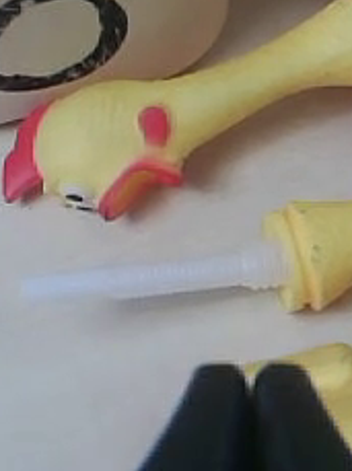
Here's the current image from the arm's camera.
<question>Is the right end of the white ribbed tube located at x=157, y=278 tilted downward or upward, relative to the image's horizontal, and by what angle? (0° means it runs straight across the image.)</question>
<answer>Upward by 6°.</answer>
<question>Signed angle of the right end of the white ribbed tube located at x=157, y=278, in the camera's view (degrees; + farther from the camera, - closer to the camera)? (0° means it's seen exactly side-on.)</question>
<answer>-3</answer>
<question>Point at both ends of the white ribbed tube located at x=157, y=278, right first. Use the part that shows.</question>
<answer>x=288, y=265 and x=22, y=291</answer>
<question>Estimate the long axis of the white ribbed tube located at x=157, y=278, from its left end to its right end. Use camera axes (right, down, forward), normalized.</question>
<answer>x=1.00, y=-0.09, z=-0.03</answer>
